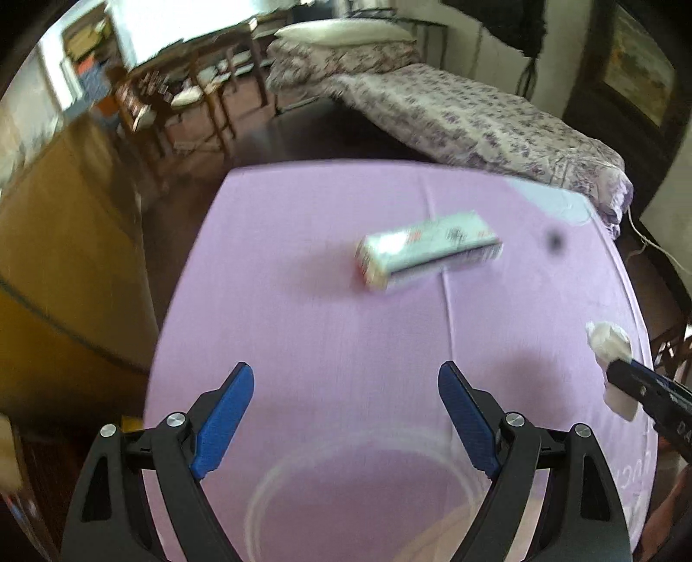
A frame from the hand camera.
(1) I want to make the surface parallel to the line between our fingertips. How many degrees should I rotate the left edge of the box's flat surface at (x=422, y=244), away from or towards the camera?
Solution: Turn it towards the camera by 3 degrees.
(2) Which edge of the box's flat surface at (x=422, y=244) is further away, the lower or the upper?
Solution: The upper edge.
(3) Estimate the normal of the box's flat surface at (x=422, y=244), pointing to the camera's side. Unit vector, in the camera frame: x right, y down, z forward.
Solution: x=-0.04, y=-0.60, z=-0.80
